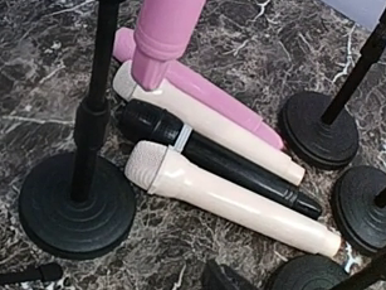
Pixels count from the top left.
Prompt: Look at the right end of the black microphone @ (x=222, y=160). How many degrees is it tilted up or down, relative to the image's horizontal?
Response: Down by 28°

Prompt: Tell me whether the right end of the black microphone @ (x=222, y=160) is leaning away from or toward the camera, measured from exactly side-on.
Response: Away from the camera

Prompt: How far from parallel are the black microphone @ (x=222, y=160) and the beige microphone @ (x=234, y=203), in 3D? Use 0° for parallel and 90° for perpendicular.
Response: 6°

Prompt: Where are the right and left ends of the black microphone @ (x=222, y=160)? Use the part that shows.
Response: (x=321, y=214) and (x=123, y=108)

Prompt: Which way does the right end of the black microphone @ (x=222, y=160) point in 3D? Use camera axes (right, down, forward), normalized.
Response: [0.88, 0.47, 0.07]

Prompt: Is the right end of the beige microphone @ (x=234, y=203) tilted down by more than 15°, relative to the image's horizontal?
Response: Yes

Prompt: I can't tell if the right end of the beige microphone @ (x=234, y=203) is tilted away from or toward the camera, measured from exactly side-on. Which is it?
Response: Away from the camera

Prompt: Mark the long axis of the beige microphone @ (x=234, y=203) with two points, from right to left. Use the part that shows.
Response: (x=339, y=249) and (x=131, y=155)

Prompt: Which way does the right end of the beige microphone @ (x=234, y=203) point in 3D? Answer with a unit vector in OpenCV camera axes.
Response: [0.90, 0.41, 0.15]

